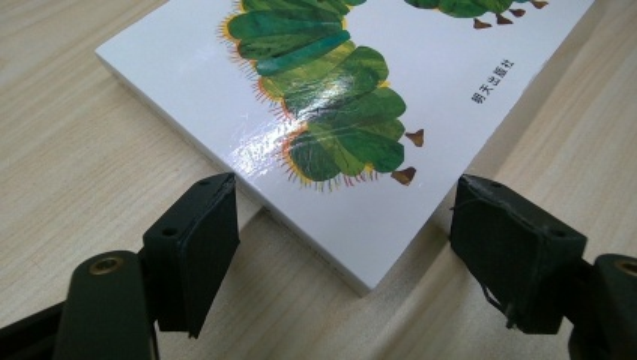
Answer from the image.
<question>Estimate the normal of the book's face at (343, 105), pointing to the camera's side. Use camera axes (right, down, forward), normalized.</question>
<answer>[0.04, -0.40, -0.92]</answer>
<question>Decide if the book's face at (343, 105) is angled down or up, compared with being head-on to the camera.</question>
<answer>up</answer>
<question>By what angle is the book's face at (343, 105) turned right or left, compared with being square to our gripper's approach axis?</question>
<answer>3 degrees right</answer>
